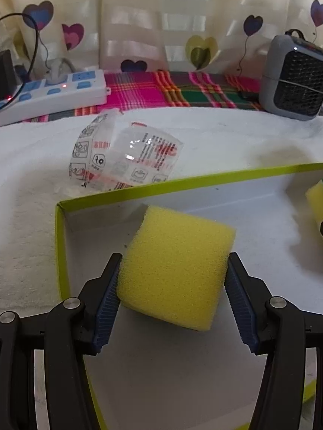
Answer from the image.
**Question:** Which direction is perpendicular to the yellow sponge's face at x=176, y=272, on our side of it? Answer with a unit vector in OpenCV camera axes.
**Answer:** [0.09, -0.55, -0.83]

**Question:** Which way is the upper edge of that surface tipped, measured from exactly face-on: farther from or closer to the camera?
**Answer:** Farther from the camera

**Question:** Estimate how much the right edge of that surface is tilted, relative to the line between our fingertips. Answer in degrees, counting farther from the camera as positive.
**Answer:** 7

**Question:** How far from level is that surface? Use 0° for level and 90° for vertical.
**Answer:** 0°

